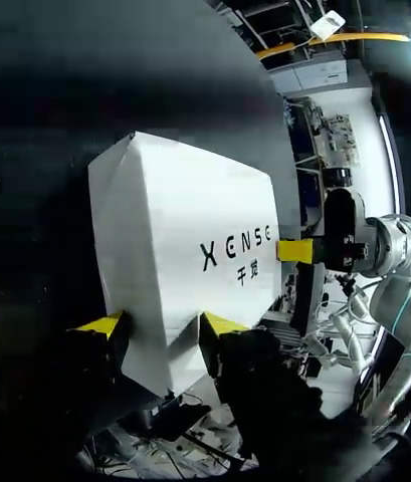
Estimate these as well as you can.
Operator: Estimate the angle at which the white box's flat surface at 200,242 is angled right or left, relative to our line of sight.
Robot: 53° right
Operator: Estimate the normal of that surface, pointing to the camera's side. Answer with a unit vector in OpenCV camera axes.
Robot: x=0.81, y=-0.03, z=-0.58
